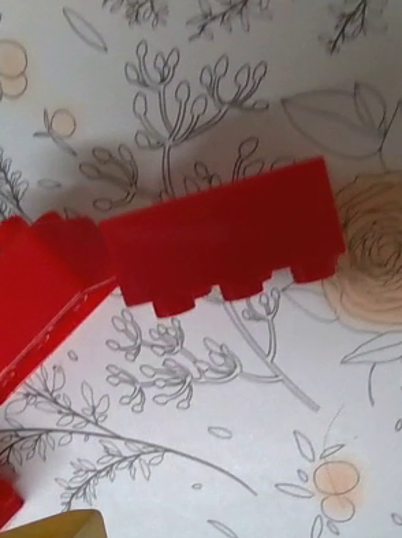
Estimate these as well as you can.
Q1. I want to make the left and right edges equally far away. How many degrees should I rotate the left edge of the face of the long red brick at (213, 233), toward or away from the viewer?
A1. turn it toward the viewer by 11°

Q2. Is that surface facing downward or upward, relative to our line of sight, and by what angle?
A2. downward by 7°

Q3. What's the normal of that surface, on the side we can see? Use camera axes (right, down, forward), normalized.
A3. [-0.22, 0.19, -0.96]

